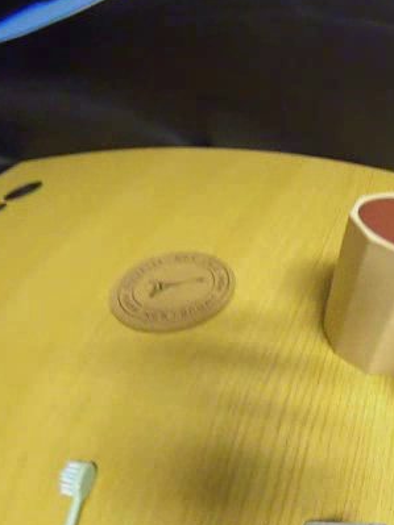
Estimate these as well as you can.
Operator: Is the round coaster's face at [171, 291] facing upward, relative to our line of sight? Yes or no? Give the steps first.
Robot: Normal (right, down, forward): [-0.11, -0.80, -0.59]
Result: Yes
